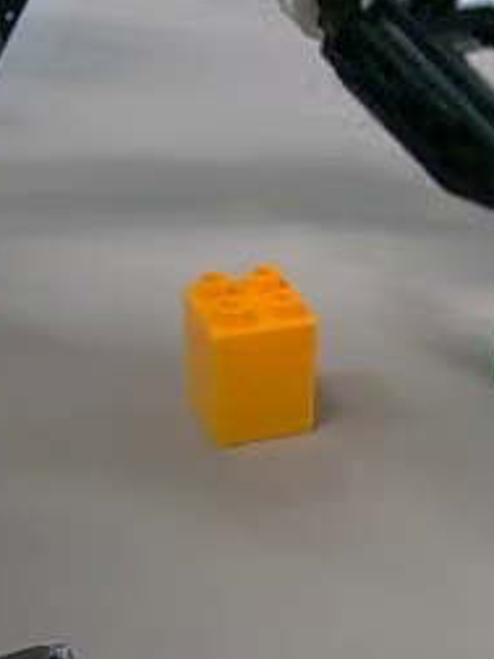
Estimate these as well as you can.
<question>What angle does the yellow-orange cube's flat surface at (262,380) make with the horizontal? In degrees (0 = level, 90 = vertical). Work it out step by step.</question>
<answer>Normal (right, down, forward): x=0.32, y=0.39, z=-0.86
Up: x=0.03, y=-0.87, z=-0.49
Result: 85°</answer>
